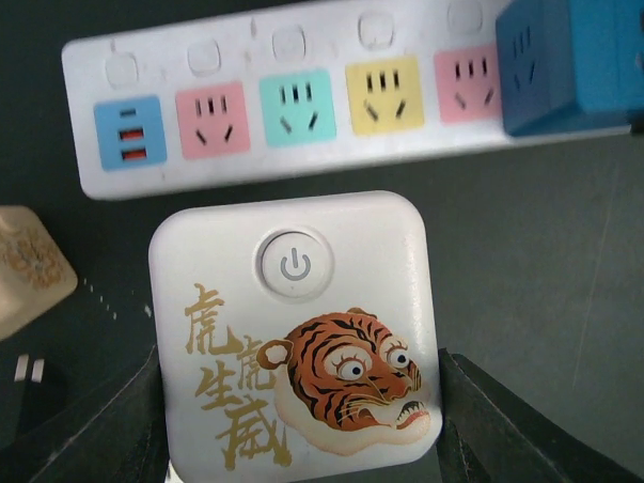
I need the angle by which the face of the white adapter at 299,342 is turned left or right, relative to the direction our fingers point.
right by 4 degrees

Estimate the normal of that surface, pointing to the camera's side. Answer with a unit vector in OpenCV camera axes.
x=0.10, y=-0.02, z=-0.99

